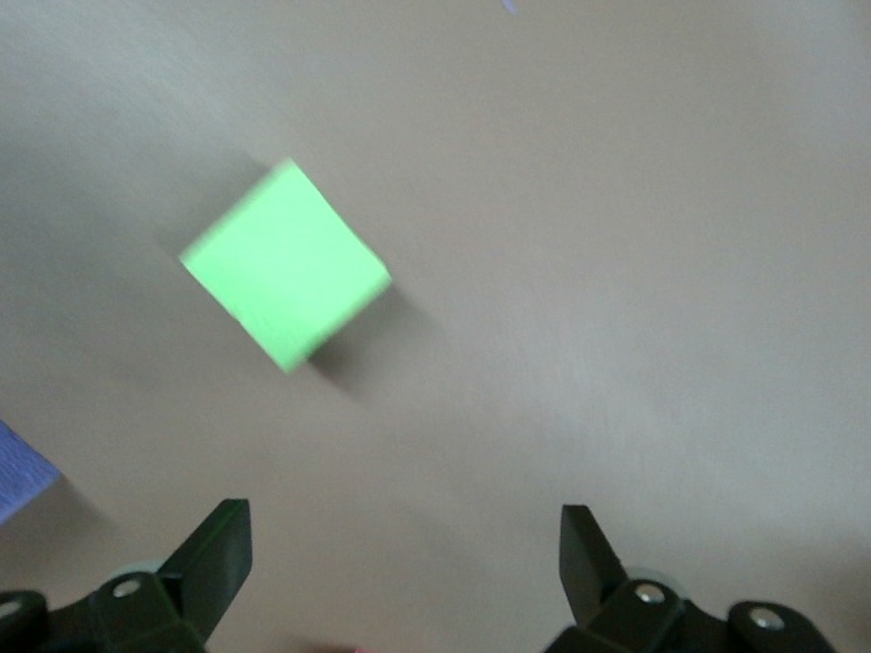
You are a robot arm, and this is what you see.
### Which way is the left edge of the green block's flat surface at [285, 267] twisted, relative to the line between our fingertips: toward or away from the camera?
toward the camera

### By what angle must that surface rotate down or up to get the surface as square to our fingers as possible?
turn it up by 1°

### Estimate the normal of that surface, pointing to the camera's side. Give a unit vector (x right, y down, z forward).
(0.14, 0.09, -0.99)

